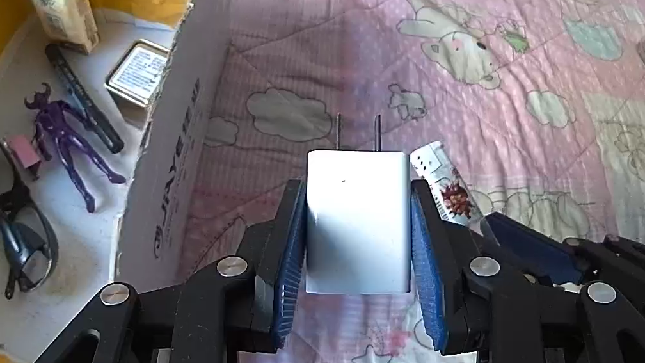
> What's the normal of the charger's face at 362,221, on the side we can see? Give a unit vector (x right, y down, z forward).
x=-0.06, y=-0.10, z=-0.99
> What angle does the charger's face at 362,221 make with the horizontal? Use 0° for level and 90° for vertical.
19 deg.
